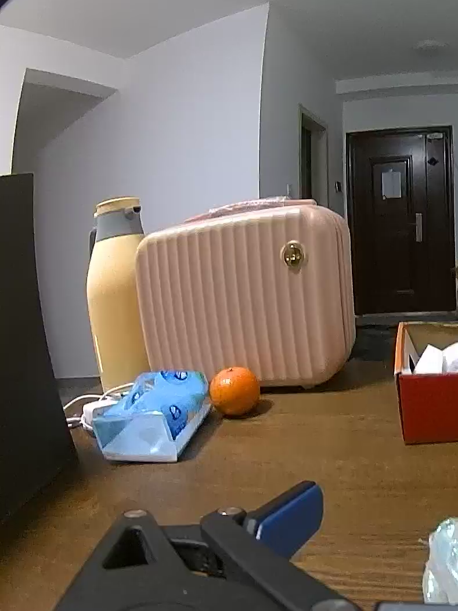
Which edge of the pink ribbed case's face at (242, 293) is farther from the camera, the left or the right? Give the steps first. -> Normal (right, down, forward): (-0.44, 0.17, -0.88)
Result: the left edge
